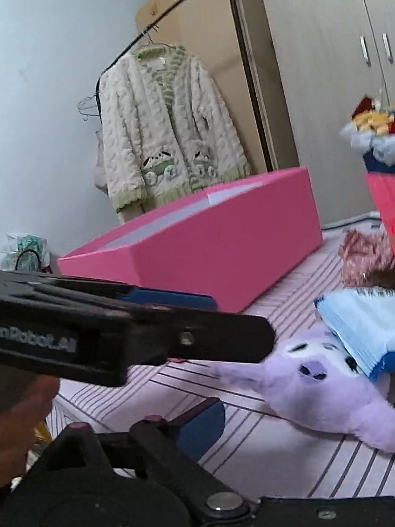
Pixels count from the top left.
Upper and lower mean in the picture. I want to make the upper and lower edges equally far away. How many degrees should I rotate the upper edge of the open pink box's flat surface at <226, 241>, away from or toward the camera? Turn it toward the camera by 6°
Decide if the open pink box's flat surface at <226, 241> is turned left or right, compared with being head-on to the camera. Right
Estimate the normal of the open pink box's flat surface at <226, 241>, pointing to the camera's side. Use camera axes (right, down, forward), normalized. (0.65, -0.04, -0.76)
